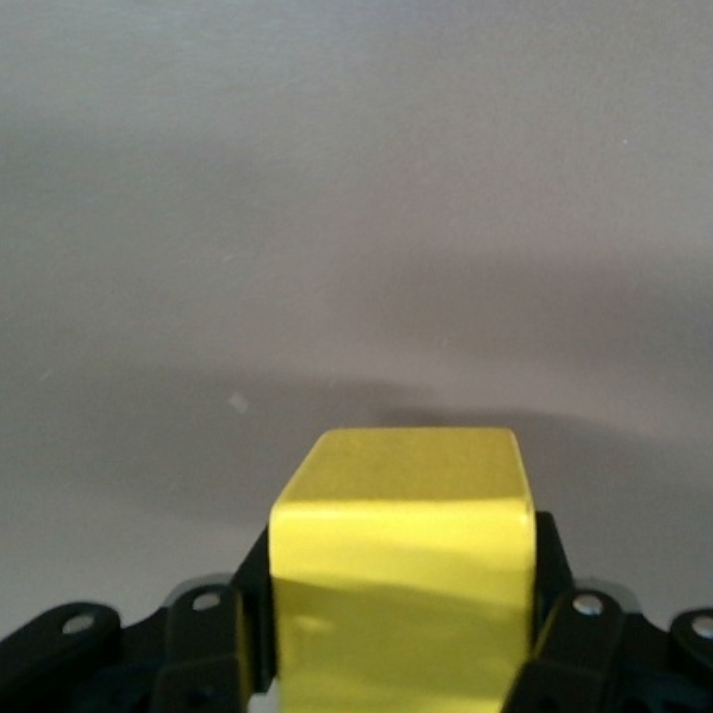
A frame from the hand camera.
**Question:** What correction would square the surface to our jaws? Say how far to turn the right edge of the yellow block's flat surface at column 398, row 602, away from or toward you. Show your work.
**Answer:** Normal (right, down, forward): [-0.11, 0.17, -0.98]
Line between the fingertips: [0.99, -0.01, -0.15]
Result: turn it toward me by 2 degrees

